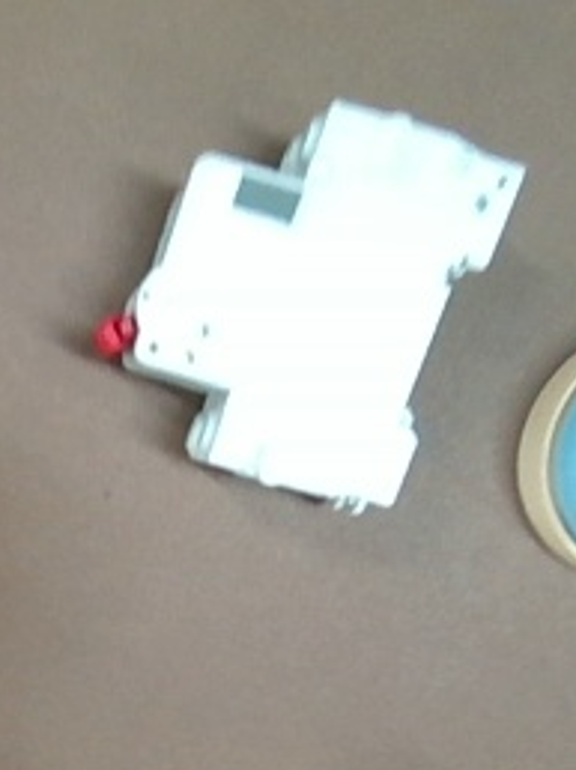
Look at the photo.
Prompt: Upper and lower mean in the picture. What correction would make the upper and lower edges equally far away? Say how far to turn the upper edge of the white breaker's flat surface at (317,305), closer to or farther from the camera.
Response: Turn it closer to the camera by 5°

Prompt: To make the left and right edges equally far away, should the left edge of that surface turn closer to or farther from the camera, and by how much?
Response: Turn it farther from the camera by 13°

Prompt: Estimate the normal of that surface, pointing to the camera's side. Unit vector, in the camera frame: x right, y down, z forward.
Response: [0.21, -0.03, -0.98]

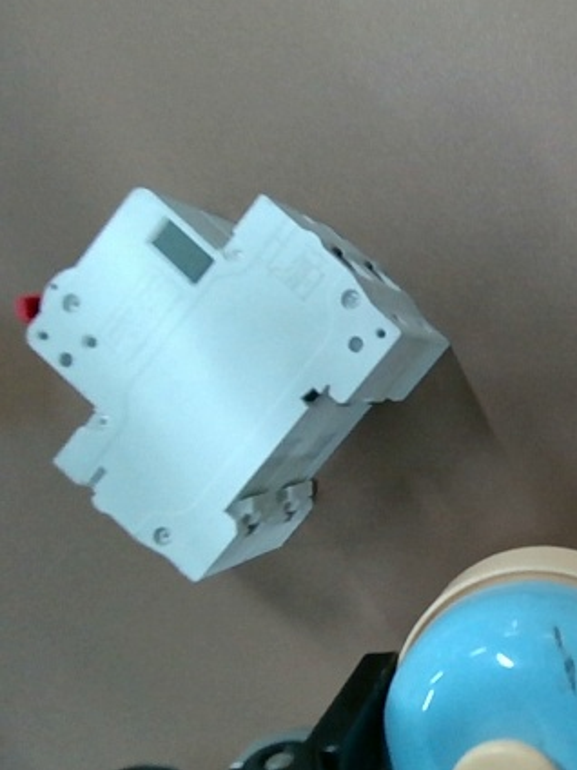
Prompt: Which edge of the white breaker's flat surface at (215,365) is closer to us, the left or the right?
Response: Right

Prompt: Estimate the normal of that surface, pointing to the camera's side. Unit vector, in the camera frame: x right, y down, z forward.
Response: [-0.48, -0.01, -0.88]

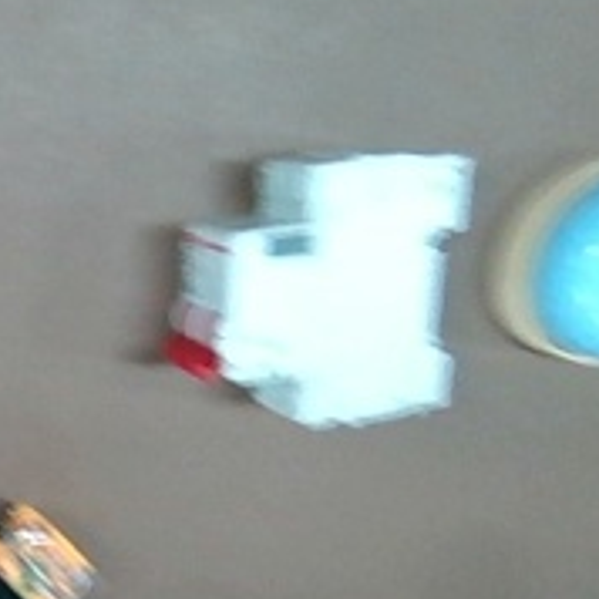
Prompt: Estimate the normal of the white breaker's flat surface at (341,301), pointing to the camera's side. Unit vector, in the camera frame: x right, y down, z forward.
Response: [0.43, 0.17, -0.89]

